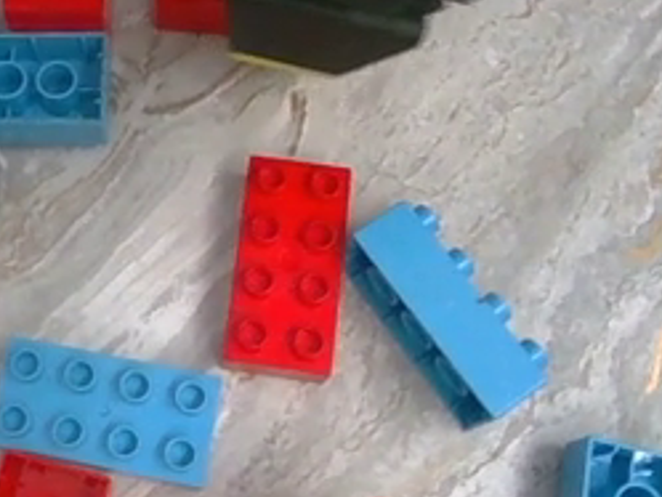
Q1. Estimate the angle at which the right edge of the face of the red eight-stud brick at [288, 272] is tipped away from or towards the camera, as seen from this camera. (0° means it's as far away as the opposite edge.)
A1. away by 6°

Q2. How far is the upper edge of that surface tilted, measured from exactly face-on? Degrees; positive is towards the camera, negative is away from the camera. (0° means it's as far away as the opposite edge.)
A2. -14

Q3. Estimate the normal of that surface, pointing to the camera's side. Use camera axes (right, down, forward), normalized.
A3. x=0.14, y=-0.26, z=-0.96

